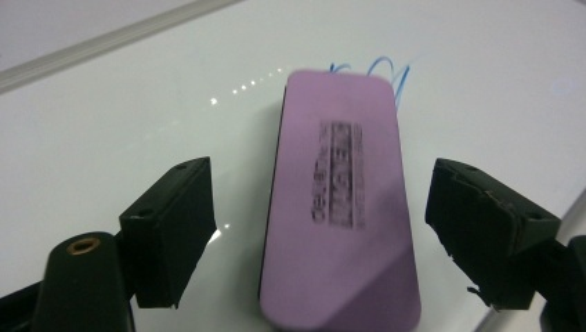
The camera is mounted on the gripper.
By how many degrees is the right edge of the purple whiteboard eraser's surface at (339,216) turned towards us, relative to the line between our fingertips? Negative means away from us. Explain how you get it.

Normal (right, down, forward): x=0.04, y=-0.52, z=-0.85
Line between the fingertips: x=1.00, y=0.01, z=0.00
Result: -2

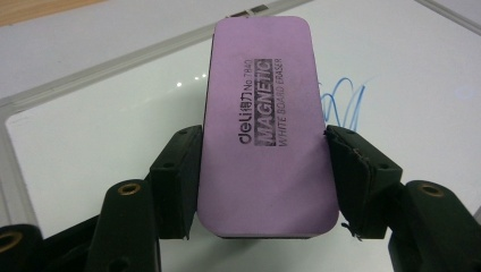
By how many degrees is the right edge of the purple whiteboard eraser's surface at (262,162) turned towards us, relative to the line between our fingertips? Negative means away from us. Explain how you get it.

Normal (right, down, forward): x=-0.02, y=-0.32, z=-0.95
Line between the fingertips: x=1.00, y=0.01, z=0.00
Result: 1

